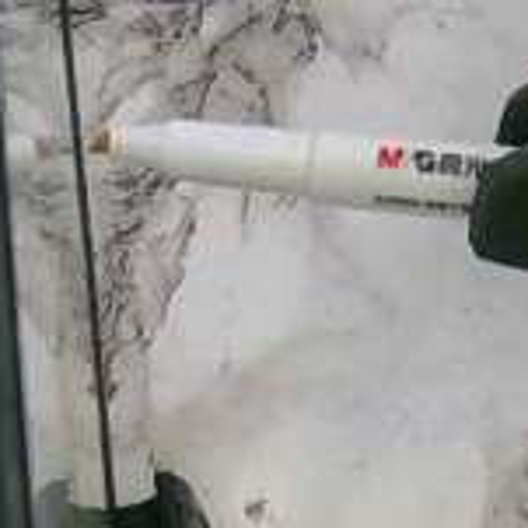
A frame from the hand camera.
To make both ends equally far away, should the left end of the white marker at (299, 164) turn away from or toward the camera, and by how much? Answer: turn it toward the camera by 7°
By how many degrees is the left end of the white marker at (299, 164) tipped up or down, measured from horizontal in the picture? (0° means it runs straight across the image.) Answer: up by 6°
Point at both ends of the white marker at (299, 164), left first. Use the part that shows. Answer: (95, 141) and (502, 187)
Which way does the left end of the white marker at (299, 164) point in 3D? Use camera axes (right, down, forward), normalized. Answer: x=-0.98, y=-0.12, z=0.14
